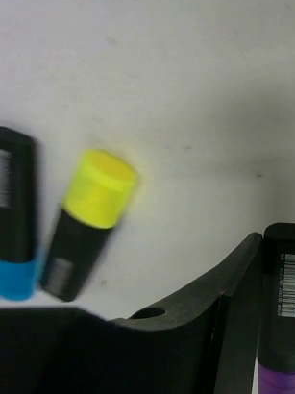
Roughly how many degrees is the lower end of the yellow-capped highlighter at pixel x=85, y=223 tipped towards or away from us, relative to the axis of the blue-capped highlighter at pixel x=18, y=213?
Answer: Away by 9 degrees.
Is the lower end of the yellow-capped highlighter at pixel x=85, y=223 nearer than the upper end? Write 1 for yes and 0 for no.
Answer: 0
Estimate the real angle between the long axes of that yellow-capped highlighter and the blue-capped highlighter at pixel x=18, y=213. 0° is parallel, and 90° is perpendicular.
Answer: 14 degrees.
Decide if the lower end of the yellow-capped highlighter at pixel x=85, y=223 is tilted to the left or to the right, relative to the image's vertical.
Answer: Left.
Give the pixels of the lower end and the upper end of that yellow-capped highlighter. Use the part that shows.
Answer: x=54, y=298 and x=114, y=154
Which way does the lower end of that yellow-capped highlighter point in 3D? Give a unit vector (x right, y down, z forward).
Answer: (-0.32, 0.69, 0.65)
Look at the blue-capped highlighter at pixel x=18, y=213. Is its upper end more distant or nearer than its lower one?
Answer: Nearer.
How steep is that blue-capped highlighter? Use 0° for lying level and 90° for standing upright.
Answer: 2 degrees.
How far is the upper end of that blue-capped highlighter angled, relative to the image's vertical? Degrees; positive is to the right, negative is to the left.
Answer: 0
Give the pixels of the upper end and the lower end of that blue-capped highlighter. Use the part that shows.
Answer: x=18, y=128 and x=18, y=300
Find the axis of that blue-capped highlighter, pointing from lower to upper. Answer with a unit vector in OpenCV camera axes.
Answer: (0.14, -0.82, -0.56)
